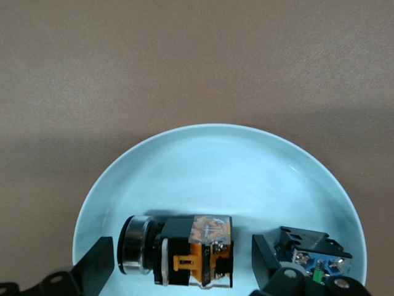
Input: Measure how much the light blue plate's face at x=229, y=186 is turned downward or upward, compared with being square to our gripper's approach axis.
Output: downward by 5 deg
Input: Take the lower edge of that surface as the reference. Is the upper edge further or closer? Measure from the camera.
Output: closer
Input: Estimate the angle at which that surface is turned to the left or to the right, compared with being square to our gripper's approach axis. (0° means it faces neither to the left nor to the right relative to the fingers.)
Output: to the left by 4 deg
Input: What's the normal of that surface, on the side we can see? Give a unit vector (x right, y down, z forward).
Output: x=-0.08, y=0.16, z=-0.98
